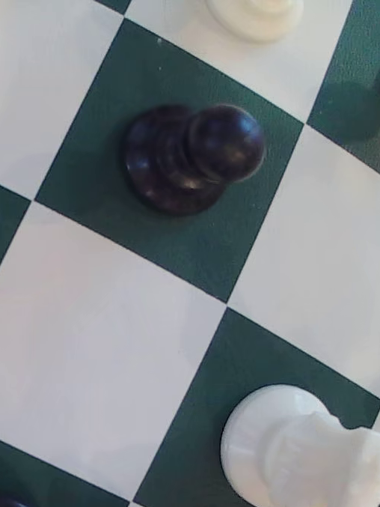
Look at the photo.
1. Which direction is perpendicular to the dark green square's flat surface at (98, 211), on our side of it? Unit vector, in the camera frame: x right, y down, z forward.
(0.30, -0.03, -0.95)
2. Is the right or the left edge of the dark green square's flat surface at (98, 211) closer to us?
Left.
